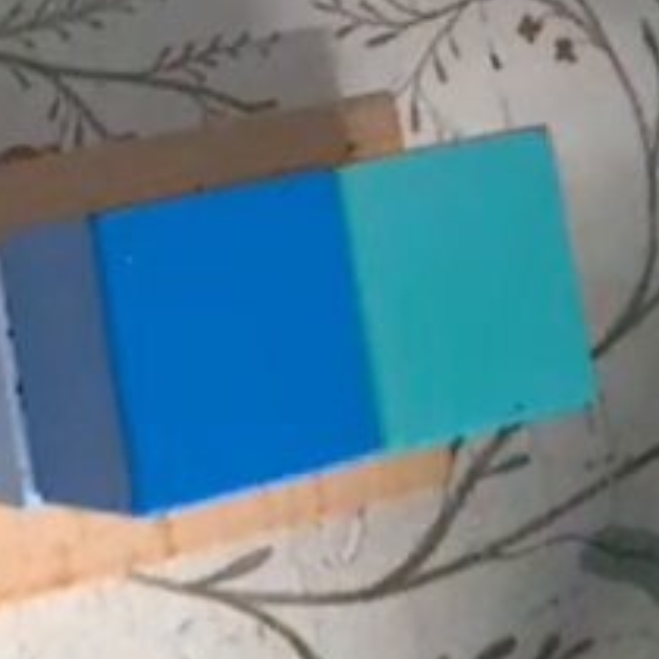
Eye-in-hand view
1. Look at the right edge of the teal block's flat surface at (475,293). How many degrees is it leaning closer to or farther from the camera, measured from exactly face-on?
farther from the camera by 32°
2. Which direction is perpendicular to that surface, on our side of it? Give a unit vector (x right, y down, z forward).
x=0.47, y=-0.01, z=-0.88
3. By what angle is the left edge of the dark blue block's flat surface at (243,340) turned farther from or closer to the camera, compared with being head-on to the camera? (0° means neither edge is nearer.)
closer to the camera by 26°
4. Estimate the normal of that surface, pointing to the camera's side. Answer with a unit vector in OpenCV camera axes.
x=0.48, y=-0.03, z=-0.88
